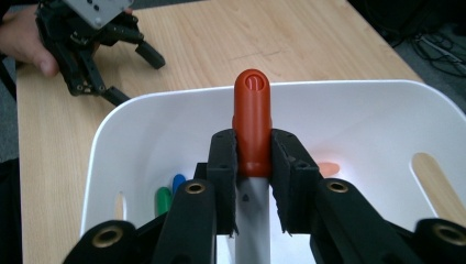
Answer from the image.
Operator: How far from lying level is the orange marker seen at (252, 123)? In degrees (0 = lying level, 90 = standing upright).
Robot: 17 deg
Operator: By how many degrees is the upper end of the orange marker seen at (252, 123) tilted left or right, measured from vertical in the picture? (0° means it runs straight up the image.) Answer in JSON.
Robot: {"direction": "left", "degrees": 2}
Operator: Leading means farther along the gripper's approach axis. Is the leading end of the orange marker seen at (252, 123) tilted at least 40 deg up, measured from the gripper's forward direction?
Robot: Yes
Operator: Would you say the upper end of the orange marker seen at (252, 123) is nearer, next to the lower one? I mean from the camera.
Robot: No
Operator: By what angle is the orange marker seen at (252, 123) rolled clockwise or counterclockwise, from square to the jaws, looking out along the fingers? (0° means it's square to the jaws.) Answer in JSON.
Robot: {"direction": "counterclockwise", "degrees": 1}
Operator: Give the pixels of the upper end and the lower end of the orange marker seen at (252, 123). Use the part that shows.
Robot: (251, 69) and (254, 176)
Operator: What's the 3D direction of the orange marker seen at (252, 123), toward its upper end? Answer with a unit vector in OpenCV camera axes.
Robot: (-0.02, -0.98, 0.20)
